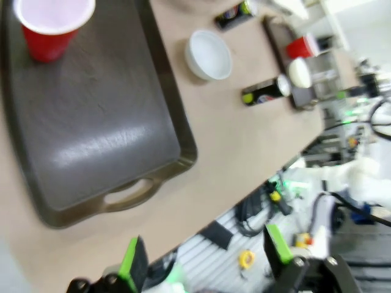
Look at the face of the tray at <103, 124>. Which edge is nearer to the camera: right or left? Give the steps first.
Normal (right, down, forward): x=0.64, y=-0.10, z=-0.76
Result: Left.

